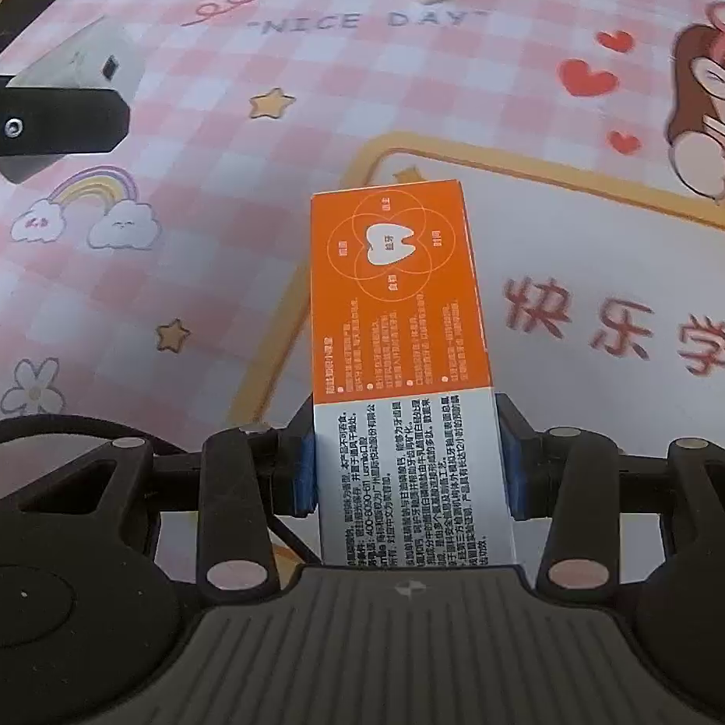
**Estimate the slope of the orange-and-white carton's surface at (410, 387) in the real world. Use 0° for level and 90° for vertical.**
4°

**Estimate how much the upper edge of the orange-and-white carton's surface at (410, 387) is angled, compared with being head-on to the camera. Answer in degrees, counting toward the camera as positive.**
-15

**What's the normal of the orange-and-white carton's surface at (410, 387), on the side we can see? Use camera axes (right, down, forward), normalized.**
(-0.12, -0.31, -0.94)

